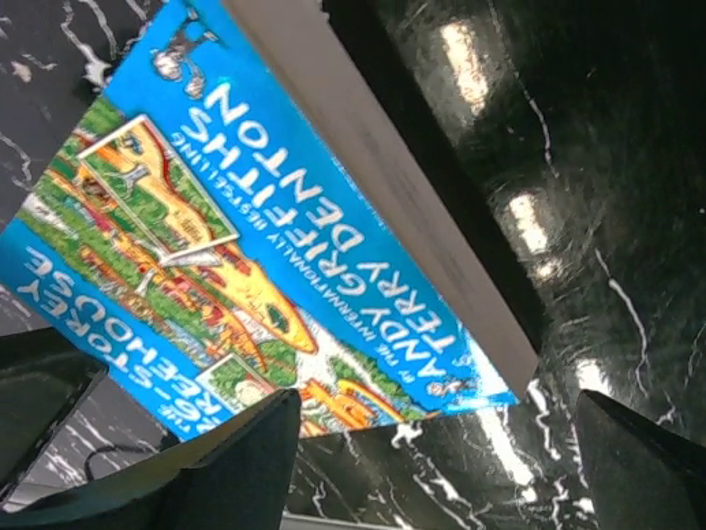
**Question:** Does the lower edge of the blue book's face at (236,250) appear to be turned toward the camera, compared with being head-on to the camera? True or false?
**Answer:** False.

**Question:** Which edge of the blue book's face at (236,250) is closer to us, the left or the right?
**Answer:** Right.

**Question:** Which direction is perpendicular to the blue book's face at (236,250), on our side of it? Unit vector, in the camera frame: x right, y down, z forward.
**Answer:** (-0.47, 0.59, -0.66)

